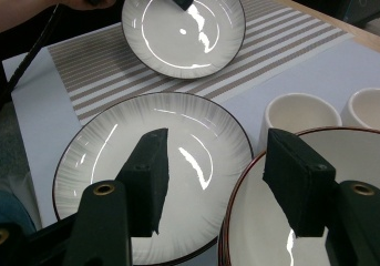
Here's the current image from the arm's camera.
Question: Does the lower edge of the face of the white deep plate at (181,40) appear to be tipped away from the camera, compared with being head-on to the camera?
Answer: nope

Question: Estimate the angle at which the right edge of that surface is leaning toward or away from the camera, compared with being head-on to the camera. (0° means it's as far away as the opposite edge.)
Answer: 4° away

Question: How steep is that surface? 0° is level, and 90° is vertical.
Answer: 32°

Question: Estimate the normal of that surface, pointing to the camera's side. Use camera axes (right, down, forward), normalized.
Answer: (0.08, -0.16, -0.98)

